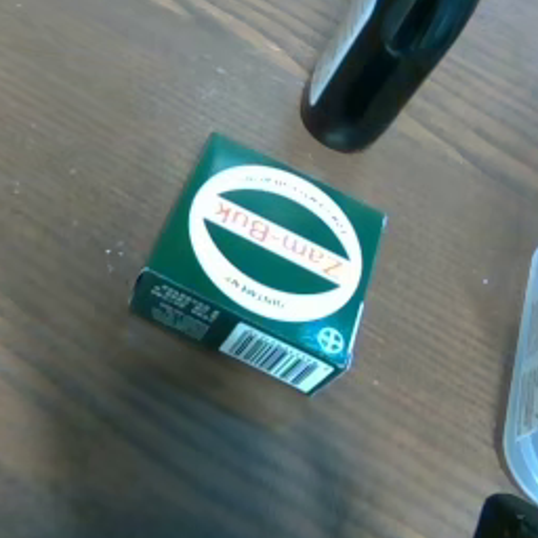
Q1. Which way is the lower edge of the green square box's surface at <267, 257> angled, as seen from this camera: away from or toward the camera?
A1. Toward the camera.

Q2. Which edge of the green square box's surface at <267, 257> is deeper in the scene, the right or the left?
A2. The right edge.

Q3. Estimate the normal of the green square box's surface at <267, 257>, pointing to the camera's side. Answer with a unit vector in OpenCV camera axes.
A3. (0.37, -0.48, -0.80)

